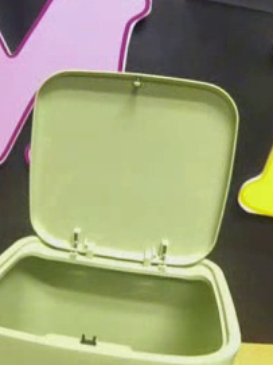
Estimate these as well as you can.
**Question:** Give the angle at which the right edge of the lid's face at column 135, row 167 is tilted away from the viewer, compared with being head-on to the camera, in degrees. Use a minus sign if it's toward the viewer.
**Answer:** -6

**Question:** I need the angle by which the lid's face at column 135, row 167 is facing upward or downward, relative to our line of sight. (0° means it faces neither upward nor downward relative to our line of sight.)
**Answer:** 12 degrees down

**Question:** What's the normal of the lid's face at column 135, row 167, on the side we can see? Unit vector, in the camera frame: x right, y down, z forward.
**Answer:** [-0.10, 0.24, -0.97]

